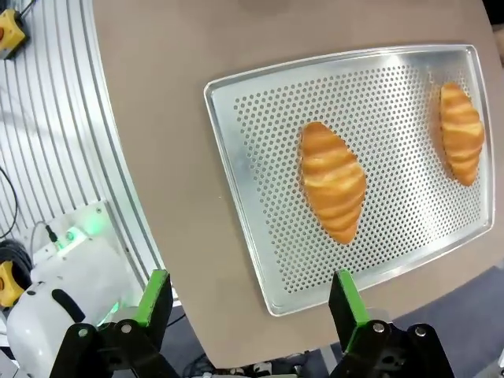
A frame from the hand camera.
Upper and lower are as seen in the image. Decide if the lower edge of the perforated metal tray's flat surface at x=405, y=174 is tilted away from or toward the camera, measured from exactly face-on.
away
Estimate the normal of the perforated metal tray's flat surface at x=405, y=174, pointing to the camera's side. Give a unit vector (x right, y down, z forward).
(0.06, 0.21, -0.98)
